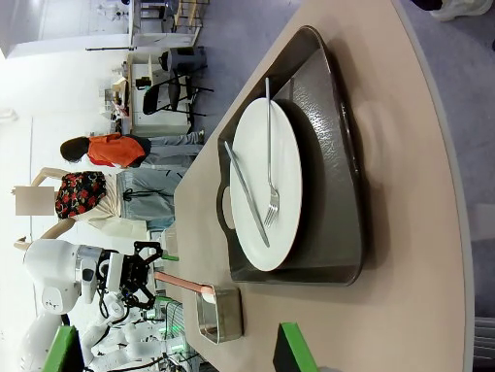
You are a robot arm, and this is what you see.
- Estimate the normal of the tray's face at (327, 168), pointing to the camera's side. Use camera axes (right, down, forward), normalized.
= (-0.89, 0.00, -0.45)
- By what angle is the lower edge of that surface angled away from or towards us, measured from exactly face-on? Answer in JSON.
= {"direction": "towards", "degrees": 3}
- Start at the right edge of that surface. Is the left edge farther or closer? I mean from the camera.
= Farther
